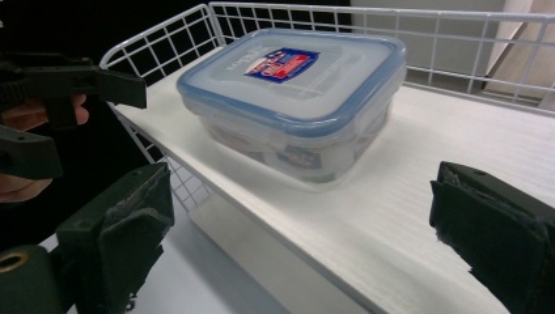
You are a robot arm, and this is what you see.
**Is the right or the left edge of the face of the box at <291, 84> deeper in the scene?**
Left.

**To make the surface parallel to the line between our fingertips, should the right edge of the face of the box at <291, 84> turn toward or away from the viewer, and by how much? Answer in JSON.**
{"turn": "away", "degrees": 11}

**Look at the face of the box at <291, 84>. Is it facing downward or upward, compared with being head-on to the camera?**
Up.

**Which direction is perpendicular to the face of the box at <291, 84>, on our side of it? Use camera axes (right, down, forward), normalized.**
[-0.19, -0.71, -0.68]

